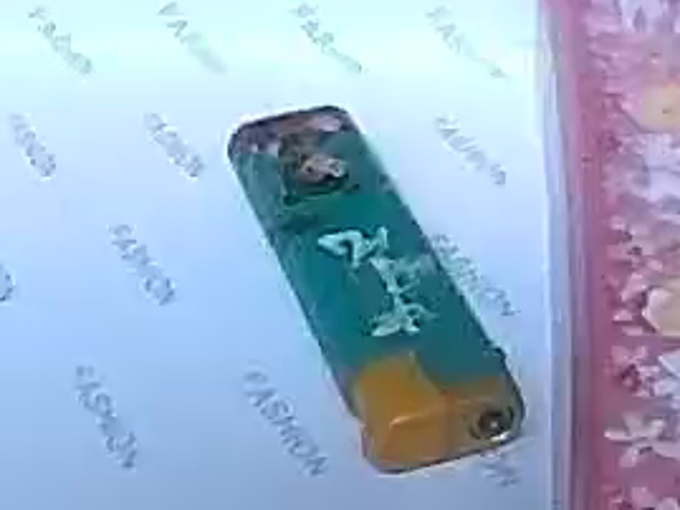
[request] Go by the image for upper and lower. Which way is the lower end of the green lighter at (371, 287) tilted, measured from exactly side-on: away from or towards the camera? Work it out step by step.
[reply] Ends: lower (464, 470); upper (273, 107)
Axis, upper to lower (right, down, forward): x=0.31, y=0.60, z=-0.74
Result: towards the camera
